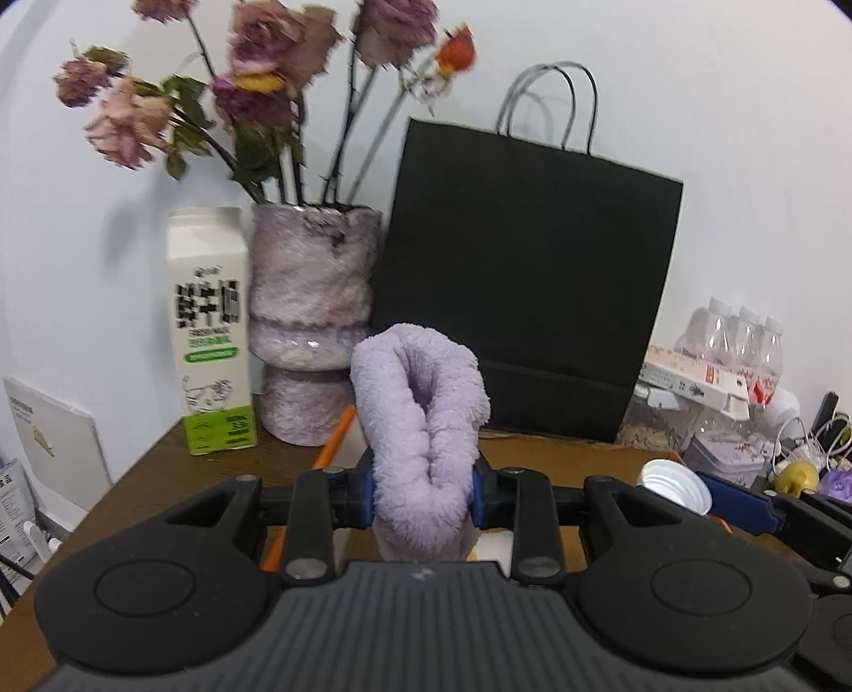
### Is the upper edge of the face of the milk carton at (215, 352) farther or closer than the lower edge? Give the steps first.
Normal (right, down, forward): (0.55, 0.35, -0.76)
Result: Closer.

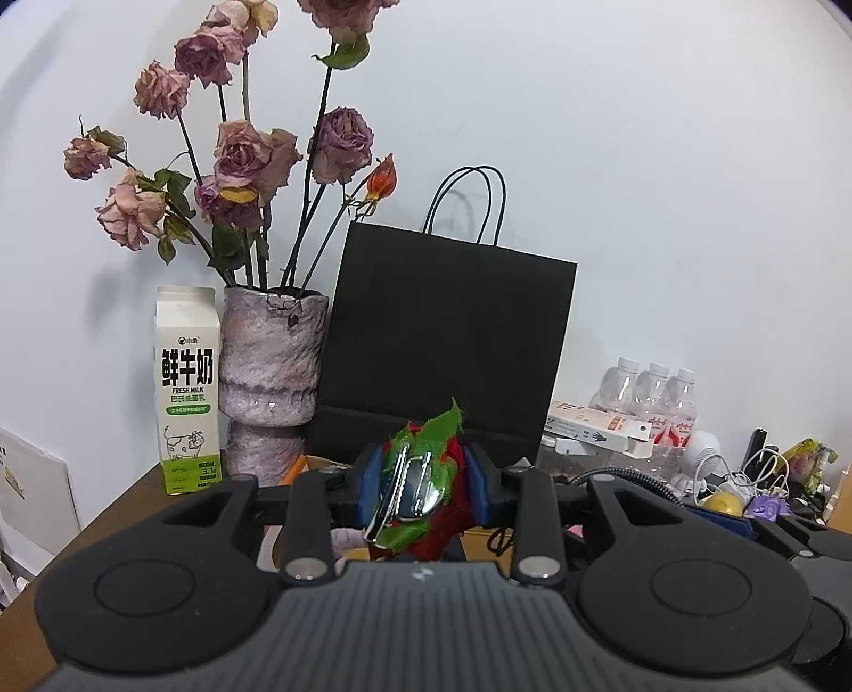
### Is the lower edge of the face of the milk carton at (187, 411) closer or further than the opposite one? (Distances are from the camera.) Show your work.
Normal (right, down, forward): (0.64, 0.21, -0.74)
Result: Further.

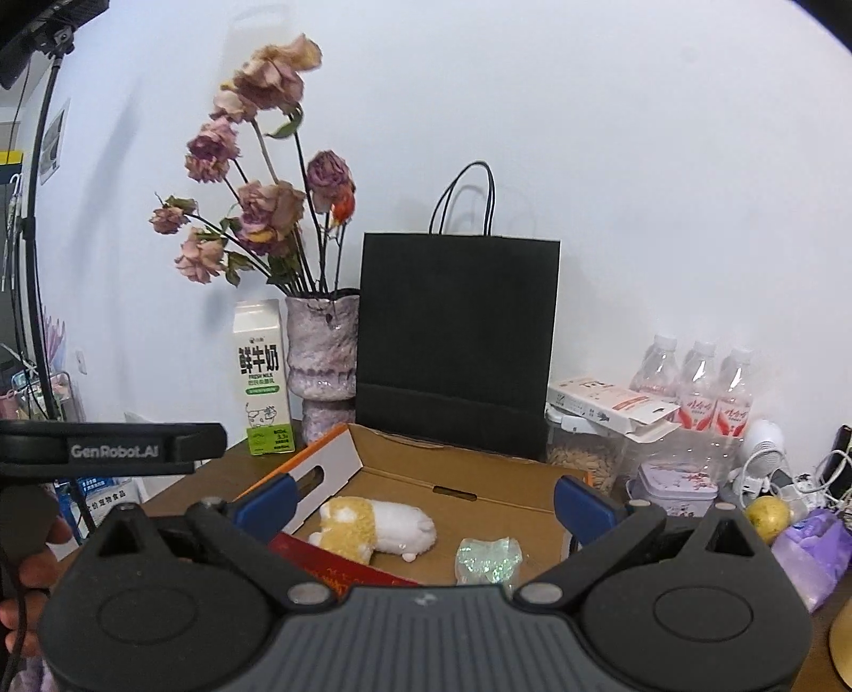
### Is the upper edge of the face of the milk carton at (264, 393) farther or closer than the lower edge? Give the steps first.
Normal (right, down, forward): (0.30, 0.22, -0.93)
Result: Closer.

